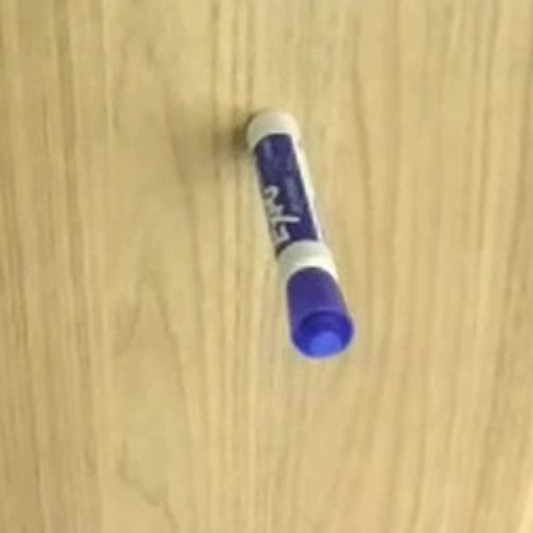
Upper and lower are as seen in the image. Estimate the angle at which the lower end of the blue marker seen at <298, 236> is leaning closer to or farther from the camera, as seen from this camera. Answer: Closer to the camera by 50 degrees
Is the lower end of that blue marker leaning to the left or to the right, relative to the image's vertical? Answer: To the right
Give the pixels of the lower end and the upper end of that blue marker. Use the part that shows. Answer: <329, 359> and <266, 113>
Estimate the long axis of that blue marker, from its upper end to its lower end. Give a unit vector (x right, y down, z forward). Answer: [0.14, 0.64, -0.75]
